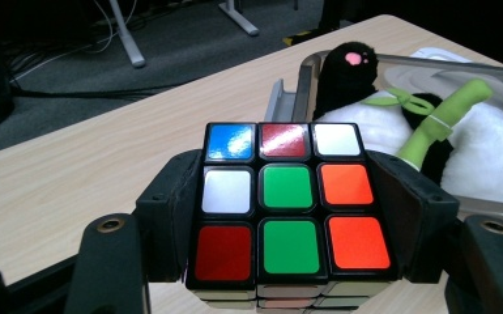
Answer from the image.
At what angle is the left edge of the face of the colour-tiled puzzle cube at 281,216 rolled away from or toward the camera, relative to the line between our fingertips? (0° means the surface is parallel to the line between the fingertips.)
0 degrees.

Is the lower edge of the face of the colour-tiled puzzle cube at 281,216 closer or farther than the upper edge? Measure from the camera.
Closer.

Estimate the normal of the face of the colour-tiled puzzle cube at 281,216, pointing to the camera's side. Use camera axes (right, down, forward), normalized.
(-0.02, -0.56, -0.83)

